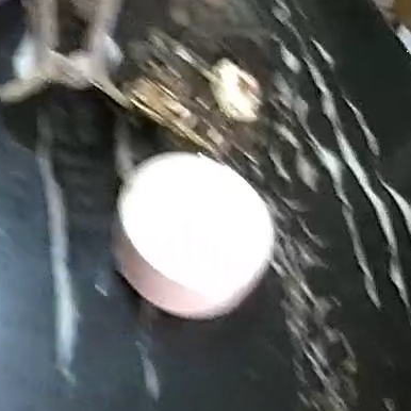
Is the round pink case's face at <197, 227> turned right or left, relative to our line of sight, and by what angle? Right by 20 degrees
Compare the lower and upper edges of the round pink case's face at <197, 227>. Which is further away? The upper edge
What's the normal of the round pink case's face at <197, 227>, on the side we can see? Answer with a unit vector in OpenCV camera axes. (0.28, -0.61, -0.75)
